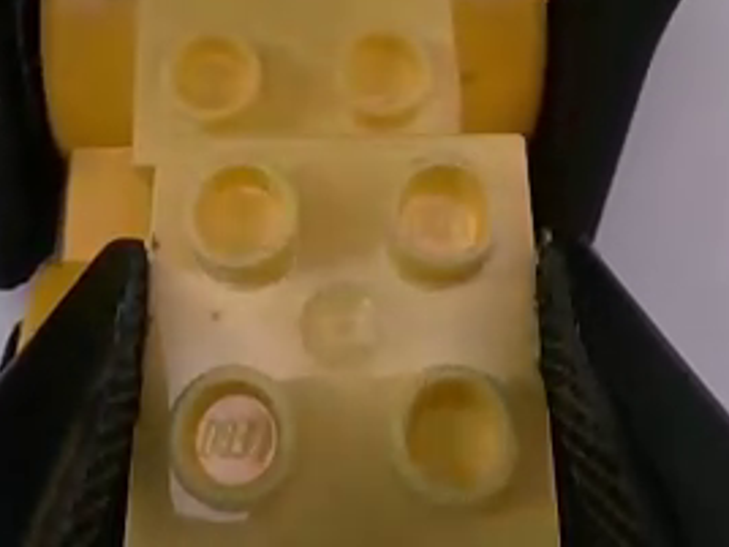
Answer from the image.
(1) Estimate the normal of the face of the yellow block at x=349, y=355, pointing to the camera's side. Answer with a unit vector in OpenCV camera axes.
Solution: [0.03, -0.12, -0.99]
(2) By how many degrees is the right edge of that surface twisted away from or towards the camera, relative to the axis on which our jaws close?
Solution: away by 1 degree
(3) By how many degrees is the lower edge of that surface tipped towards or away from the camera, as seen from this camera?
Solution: towards by 3 degrees
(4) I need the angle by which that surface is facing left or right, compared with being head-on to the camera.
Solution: right by 1 degree
